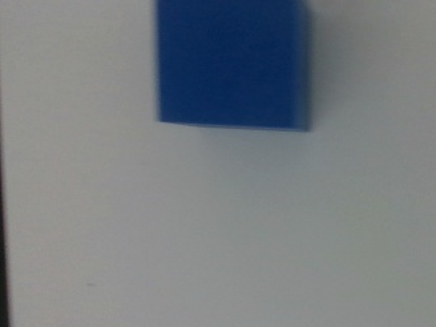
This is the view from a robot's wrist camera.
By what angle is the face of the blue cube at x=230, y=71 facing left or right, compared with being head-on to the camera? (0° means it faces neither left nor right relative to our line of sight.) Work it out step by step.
Normal (right, down, forward): [-0.29, 0.04, -0.96]
Result: 16 degrees left
